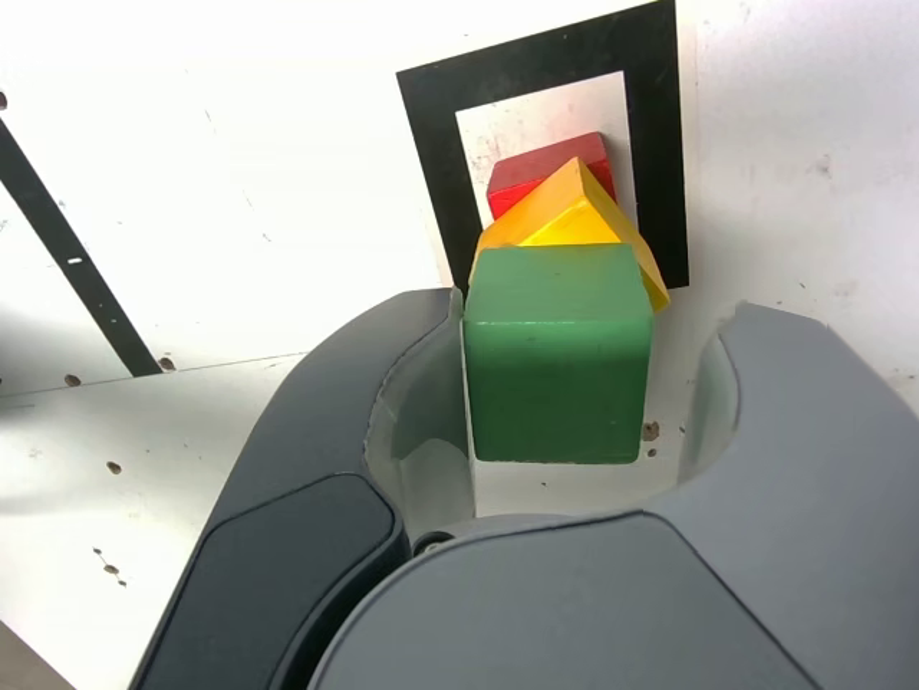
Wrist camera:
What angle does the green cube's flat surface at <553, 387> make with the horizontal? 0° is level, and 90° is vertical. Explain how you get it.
Normal (right, down, forward): (-0.20, 0.41, -0.89)
Up: (-0.13, 0.53, -0.84)
Result: 9 degrees
